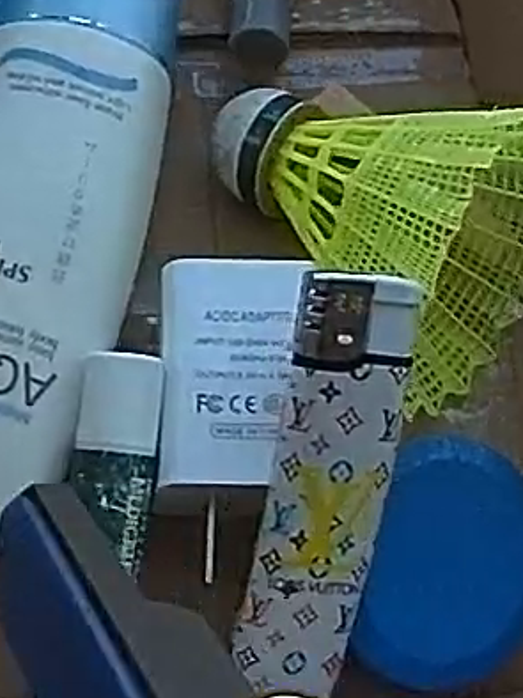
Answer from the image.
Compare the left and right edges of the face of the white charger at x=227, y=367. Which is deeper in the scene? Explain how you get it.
Normal (right, down, forward): [0.17, -0.40, -0.90]
Result: the right edge
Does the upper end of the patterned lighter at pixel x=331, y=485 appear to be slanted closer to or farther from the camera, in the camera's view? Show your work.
Ends: upper x=368, y=271; lower x=277, y=695
Axis, lower to upper (right, down, forward): [0.15, -0.99, -0.08]
Result: closer to the camera
